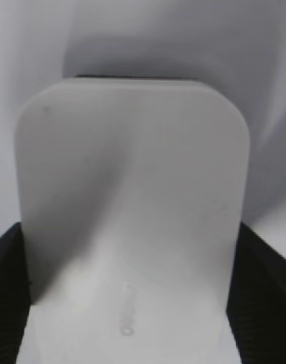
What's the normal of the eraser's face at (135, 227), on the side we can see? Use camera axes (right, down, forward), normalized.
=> (0.02, 0.37, -0.93)
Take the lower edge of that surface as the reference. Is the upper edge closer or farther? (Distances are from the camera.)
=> closer
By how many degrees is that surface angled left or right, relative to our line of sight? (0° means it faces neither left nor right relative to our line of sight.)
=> 0 degrees
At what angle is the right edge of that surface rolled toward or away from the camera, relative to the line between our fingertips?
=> toward by 2 degrees
